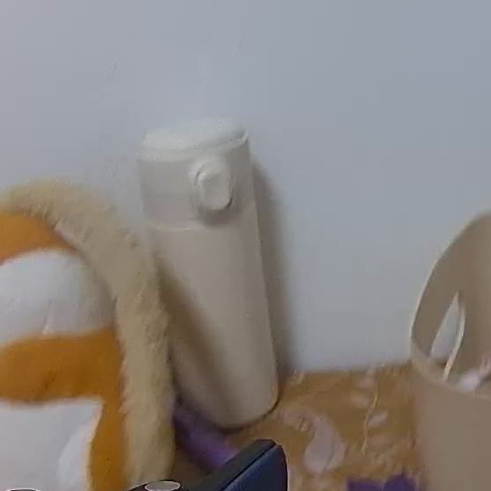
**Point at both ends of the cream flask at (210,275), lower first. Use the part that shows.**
(237,427) and (192,122)

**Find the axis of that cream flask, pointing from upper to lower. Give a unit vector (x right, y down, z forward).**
[0.11, 0.92, 0.37]

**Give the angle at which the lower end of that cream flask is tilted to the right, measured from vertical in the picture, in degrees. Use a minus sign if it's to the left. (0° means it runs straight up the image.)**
8

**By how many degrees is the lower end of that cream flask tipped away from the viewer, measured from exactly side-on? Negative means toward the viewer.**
25

